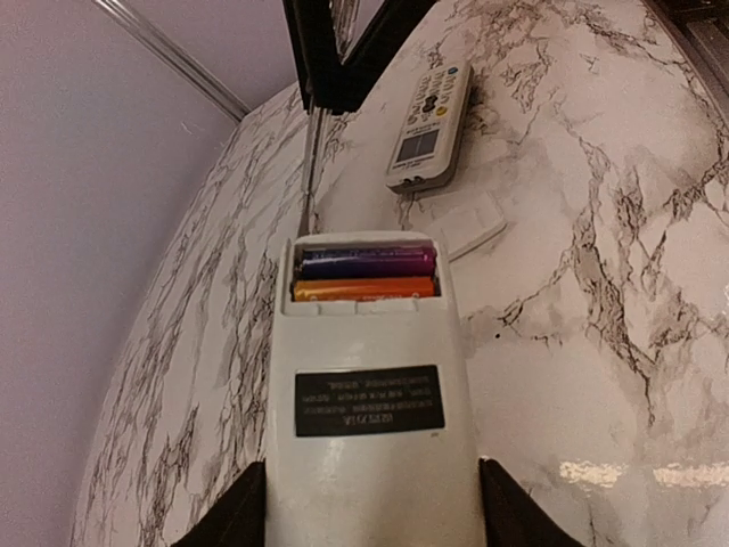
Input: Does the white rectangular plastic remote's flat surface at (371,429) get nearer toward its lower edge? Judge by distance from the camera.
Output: Yes
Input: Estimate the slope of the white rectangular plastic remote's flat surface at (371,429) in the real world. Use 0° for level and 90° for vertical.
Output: 36 degrees
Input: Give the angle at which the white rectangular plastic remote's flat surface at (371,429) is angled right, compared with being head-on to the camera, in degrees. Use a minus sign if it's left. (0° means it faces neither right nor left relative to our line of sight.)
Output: 0
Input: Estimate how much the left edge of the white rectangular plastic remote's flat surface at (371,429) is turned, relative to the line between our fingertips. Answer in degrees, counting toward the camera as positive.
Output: 1
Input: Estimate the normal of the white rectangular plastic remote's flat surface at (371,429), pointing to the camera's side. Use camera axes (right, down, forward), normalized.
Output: [-0.02, -0.58, -0.82]
